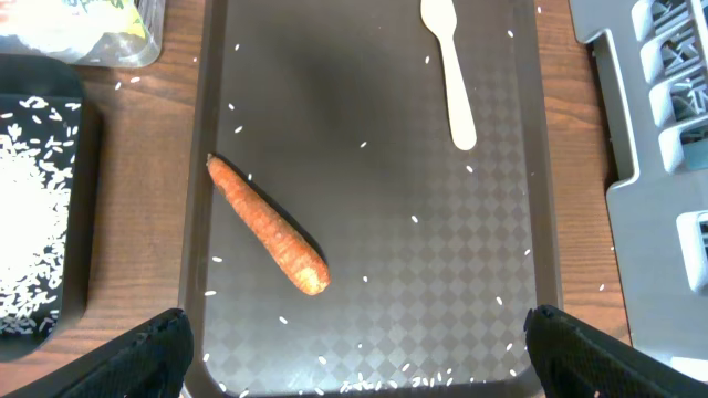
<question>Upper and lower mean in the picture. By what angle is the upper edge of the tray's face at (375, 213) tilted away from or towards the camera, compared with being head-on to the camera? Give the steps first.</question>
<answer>Normal (right, down, forward): (0.19, -0.17, -0.97)
Result: 8° away</answer>
